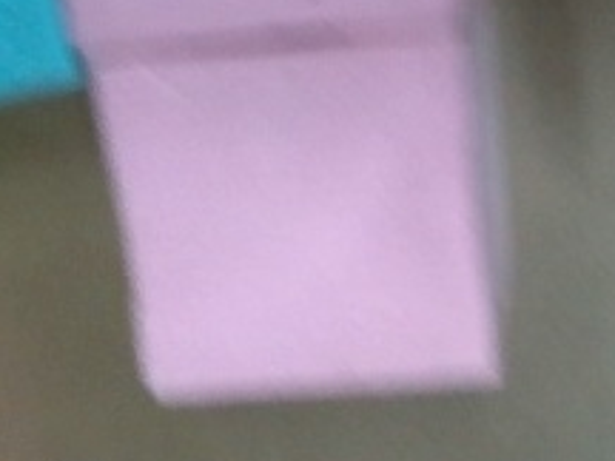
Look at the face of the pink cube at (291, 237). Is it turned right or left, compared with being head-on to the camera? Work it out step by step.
Normal (right, down, forward): x=-0.19, y=0.32, z=-0.93
Result: left
